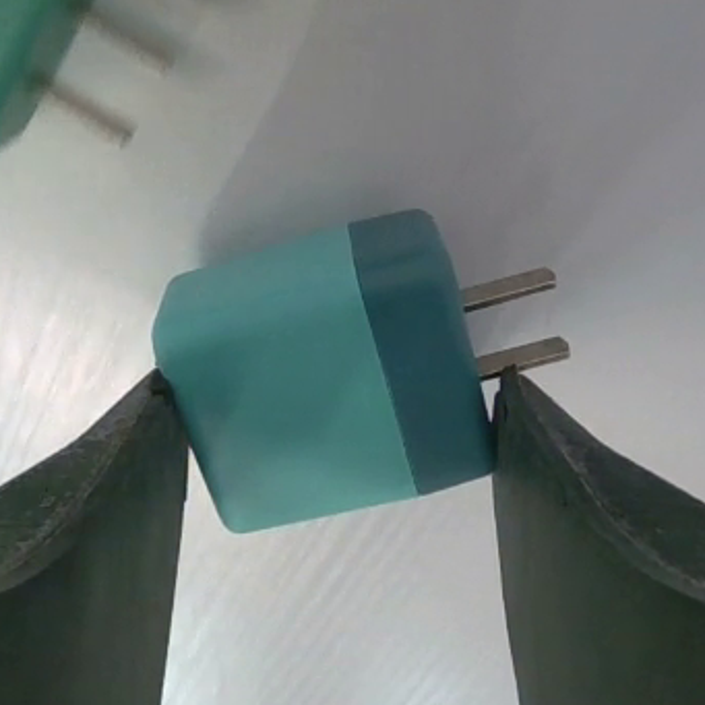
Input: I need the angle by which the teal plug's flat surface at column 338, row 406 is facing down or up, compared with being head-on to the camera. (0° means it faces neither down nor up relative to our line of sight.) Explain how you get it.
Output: Normal (right, down, forward): x=-0.01, y=0.39, z=-0.92
Result: Down by 26 deg.
